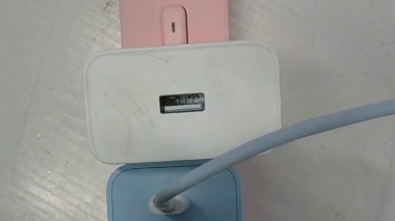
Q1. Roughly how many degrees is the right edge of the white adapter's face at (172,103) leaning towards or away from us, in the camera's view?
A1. 3 degrees towards us

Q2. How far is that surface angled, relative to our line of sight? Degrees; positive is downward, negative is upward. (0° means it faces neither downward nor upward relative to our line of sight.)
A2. -10

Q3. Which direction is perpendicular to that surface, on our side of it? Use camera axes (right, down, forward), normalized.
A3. [0.01, -0.16, -0.99]

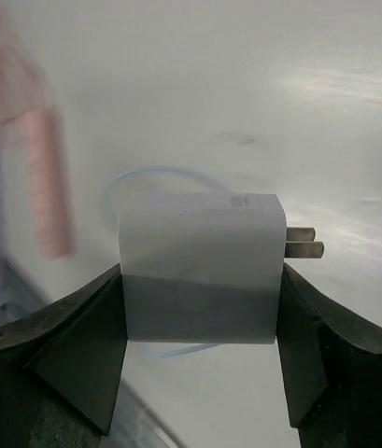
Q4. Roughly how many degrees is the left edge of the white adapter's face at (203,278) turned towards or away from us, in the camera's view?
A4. 3 degrees away from us

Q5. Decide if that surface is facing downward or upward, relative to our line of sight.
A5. Downward

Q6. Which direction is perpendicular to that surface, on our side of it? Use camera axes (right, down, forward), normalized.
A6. [-0.08, 0.34, -0.94]

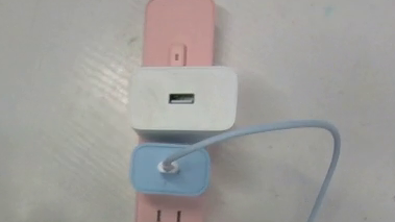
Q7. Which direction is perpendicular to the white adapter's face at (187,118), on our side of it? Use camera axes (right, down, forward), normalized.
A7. [0.03, -0.19, -0.98]

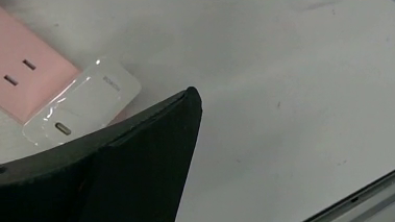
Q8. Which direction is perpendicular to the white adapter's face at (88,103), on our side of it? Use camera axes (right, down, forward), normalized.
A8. [0.30, 0.04, -0.95]

